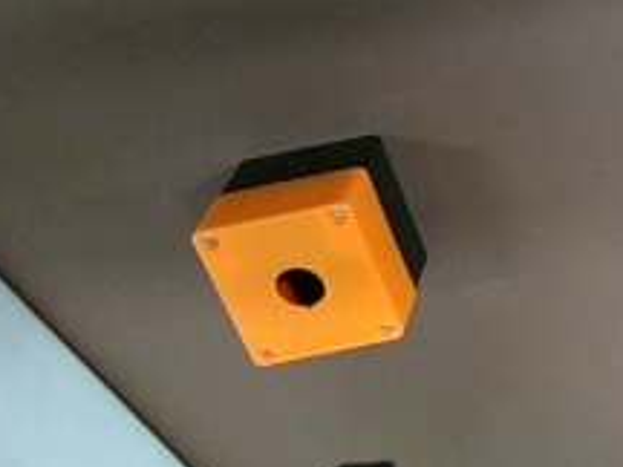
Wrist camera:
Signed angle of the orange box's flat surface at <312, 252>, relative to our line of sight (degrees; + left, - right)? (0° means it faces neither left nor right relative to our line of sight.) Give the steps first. Normal (right, down, forward): (-0.23, 0.56, -0.80)
Result: 16
